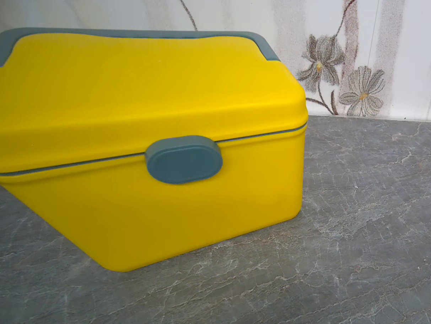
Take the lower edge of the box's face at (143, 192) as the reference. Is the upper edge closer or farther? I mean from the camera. Closer
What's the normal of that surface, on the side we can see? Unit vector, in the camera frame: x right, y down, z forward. [0.14, 0.61, -0.78]
